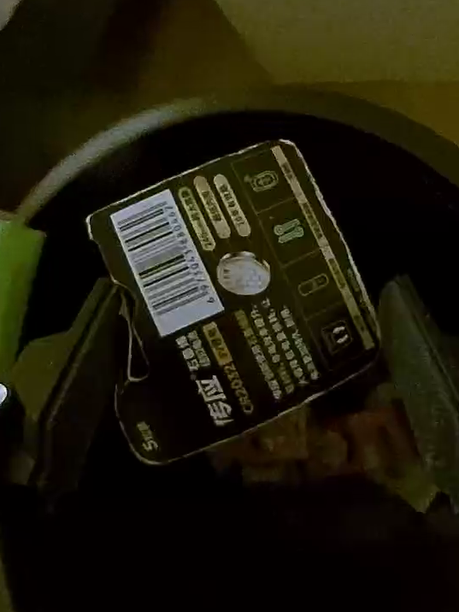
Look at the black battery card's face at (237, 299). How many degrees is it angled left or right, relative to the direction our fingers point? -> Right by 1 deg.
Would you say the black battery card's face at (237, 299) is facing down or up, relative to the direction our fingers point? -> Up.
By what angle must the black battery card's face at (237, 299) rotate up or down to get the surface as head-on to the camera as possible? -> Turn it down by 7 deg.
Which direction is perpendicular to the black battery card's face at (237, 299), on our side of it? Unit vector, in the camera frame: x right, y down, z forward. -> x=-0.01, y=-0.10, z=-0.99
